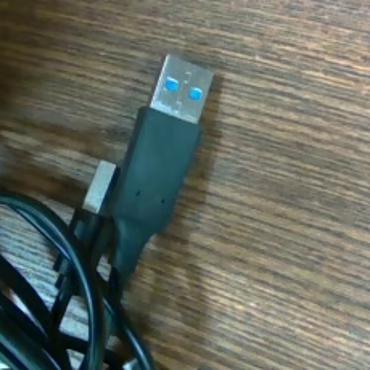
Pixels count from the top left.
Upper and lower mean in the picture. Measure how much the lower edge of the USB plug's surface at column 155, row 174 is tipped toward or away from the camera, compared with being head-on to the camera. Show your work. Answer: Normal (right, down, forward): (0.22, 0.08, -0.97)
Result: away by 4 deg
